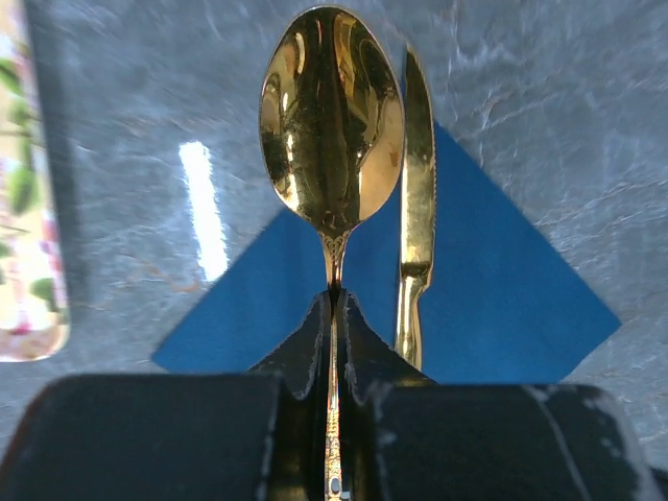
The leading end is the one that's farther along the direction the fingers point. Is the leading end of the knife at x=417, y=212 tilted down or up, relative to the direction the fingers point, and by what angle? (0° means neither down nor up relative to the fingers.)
Up by 59 deg

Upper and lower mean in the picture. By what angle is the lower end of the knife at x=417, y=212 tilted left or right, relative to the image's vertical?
Left by 2 deg

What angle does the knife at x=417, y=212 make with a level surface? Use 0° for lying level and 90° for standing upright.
1 deg

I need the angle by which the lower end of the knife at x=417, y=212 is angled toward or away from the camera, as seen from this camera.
Away from the camera by 16 deg

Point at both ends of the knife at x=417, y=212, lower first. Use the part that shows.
x=410, y=368 and x=422, y=45

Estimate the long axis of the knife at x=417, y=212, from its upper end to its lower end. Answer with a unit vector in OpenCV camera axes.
[0.03, 0.95, 0.32]

